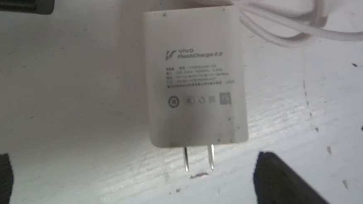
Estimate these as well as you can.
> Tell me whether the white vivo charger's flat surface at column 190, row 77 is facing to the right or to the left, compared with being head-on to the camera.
right
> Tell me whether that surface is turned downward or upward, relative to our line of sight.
down
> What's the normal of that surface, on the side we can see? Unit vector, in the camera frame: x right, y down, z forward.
x=0.13, y=0.25, z=-0.96
